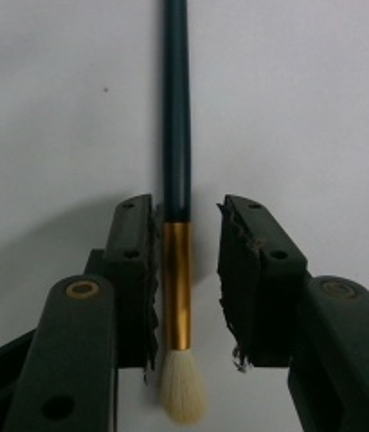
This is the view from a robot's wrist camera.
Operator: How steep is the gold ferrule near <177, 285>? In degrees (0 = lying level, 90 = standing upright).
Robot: 2°
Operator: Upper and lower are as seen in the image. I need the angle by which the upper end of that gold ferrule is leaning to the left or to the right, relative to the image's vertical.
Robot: Left by 1°
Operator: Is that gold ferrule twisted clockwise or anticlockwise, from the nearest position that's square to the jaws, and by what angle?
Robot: Anticlockwise by 1°
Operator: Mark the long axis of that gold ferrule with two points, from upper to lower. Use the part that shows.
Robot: <176, 223> and <178, 350>
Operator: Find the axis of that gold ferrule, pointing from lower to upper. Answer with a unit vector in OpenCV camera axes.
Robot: [-0.01, -1.00, -0.06]
